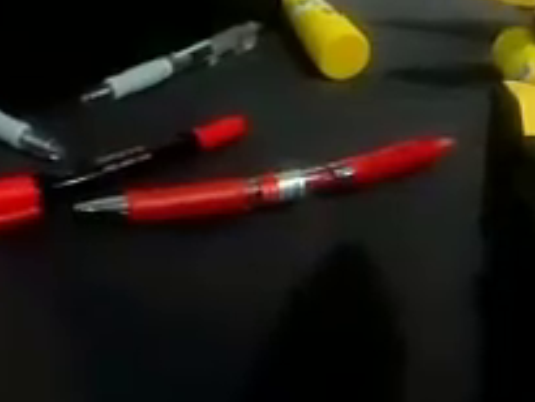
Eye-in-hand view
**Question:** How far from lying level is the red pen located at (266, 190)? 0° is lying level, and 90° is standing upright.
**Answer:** 1°.

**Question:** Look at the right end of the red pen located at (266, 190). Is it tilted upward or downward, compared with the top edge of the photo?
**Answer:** Up.

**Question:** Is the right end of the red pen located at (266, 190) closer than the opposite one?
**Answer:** Nope.

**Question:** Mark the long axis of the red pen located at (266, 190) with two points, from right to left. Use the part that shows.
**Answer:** (453, 143) and (74, 209)

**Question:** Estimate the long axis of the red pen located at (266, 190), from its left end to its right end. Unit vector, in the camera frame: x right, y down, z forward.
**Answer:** [0.88, -0.16, 0.44]

